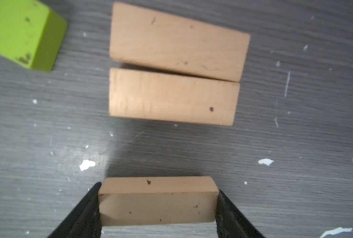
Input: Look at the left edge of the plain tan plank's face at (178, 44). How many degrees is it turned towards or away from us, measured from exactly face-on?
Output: 10° towards
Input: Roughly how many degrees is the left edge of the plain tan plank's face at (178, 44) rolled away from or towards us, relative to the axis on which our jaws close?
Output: 5° towards
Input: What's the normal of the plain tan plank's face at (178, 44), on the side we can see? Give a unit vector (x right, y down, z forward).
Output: [0.16, 0.19, -0.97]
